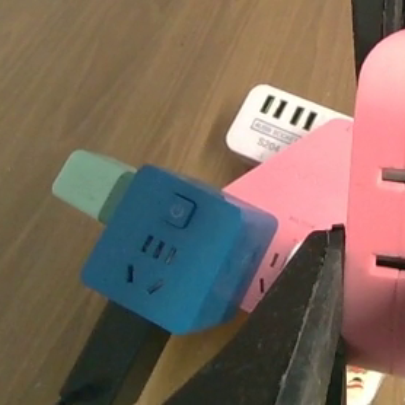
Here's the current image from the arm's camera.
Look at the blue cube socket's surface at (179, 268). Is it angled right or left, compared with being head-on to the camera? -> left
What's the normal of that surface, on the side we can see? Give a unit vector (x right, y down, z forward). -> x=-0.37, y=-0.11, z=-0.92
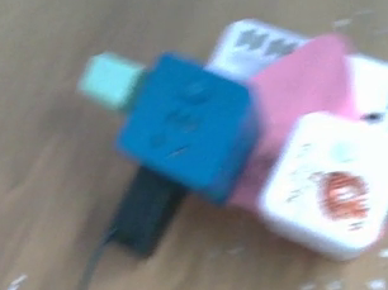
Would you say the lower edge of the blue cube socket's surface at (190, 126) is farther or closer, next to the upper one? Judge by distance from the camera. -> closer
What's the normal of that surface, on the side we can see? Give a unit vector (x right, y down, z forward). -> x=-0.21, y=-0.29, z=-0.93
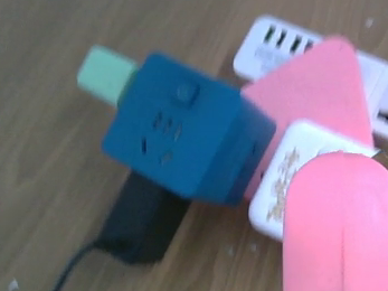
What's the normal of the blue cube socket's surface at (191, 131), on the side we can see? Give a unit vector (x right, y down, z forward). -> x=-0.43, y=-0.21, z=-0.88
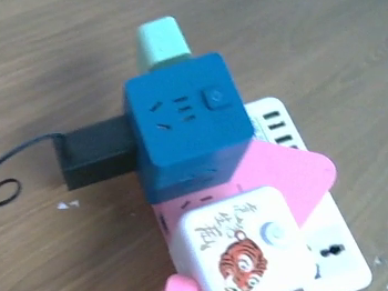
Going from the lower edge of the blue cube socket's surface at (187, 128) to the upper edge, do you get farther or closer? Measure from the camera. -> farther
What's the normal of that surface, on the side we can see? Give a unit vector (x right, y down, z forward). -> x=0.14, y=-0.46, z=-0.88
